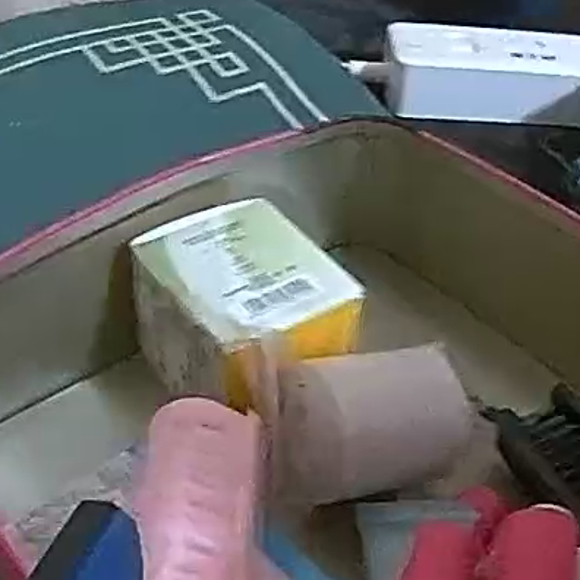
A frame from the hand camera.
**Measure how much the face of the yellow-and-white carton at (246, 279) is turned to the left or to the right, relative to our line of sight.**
1° to the right.

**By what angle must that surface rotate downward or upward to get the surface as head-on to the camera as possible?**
Turn it 49° downward.

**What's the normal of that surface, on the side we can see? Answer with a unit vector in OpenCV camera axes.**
x=0.04, y=-0.75, z=-0.66

